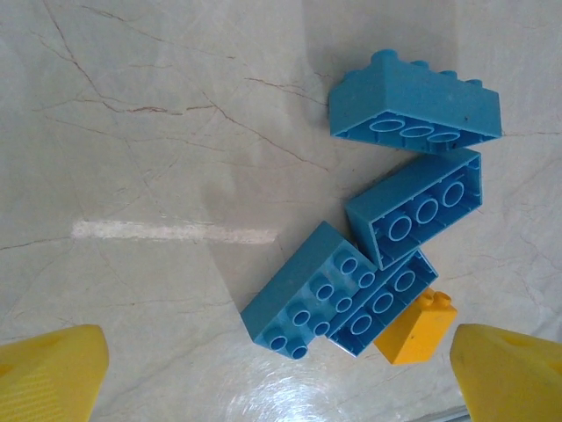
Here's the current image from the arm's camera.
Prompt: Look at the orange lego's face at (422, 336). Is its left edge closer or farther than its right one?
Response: Closer

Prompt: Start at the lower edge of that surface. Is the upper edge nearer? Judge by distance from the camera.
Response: Yes

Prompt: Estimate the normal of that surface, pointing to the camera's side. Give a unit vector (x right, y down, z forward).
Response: (0.39, 0.41, -0.82)

